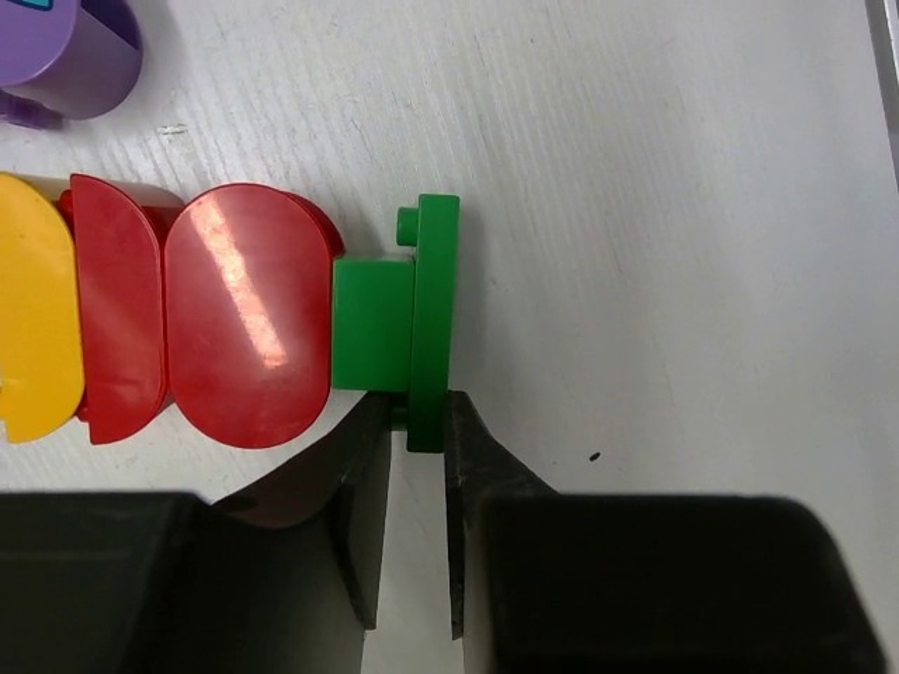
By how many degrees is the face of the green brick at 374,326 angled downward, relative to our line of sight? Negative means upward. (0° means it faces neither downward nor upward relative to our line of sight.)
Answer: 10
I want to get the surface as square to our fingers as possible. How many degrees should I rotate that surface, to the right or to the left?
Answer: Turn it to the left by 11 deg
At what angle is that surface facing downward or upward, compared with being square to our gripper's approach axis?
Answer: Upward by 39 deg
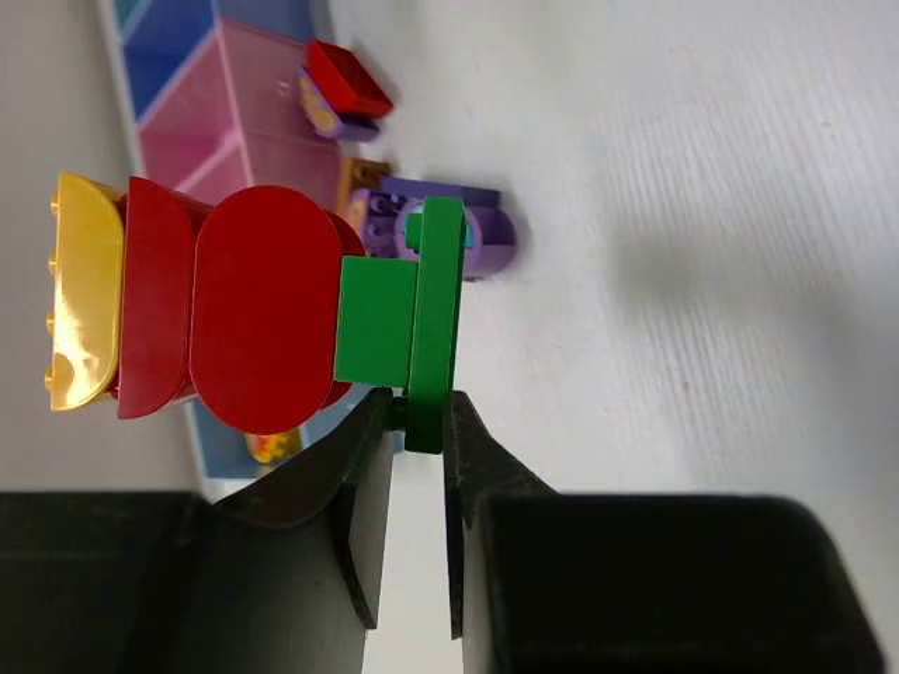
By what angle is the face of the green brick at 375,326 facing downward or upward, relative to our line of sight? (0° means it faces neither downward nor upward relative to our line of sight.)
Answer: Downward by 1 deg
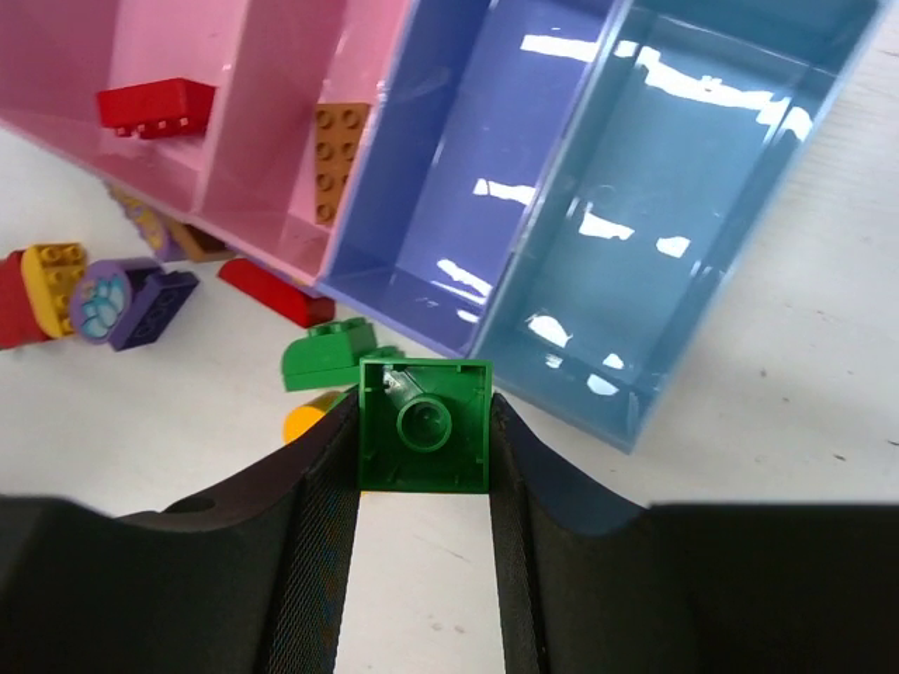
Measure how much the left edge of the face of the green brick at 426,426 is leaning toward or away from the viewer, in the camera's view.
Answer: Away from the viewer by 7 deg
